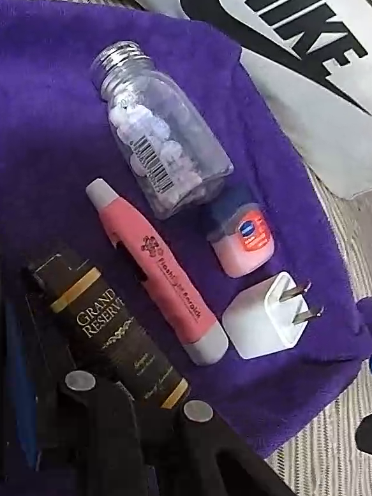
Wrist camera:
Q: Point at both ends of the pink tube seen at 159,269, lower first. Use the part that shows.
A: 216,362 and 95,180
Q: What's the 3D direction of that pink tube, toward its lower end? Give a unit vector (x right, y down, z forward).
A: (0.58, 0.81, 0.10)
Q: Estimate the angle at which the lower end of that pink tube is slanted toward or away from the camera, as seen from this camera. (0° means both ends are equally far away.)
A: 6 degrees away
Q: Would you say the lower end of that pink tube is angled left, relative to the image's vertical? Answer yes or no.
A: no
